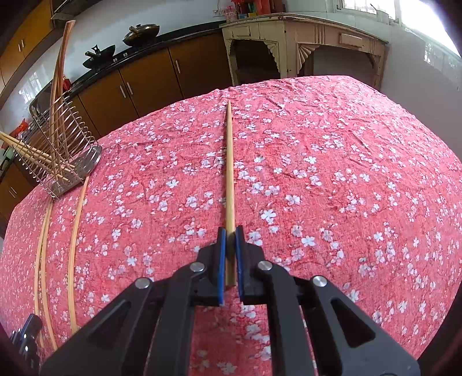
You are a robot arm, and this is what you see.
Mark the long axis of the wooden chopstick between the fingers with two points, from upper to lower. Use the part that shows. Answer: (229, 100) and (231, 287)
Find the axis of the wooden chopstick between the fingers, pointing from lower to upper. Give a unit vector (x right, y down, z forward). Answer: x=-0.01, y=-0.76, z=0.65
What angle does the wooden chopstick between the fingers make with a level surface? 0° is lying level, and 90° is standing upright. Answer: 2 degrees.
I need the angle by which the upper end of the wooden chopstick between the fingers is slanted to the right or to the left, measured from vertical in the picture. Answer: 1 degree to the left.
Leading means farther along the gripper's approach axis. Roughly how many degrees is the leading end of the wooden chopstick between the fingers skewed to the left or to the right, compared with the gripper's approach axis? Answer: 1 degree to the left.
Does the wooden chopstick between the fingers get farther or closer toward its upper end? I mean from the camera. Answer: Farther.
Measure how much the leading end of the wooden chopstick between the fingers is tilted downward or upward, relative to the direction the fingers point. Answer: 35 degrees upward.
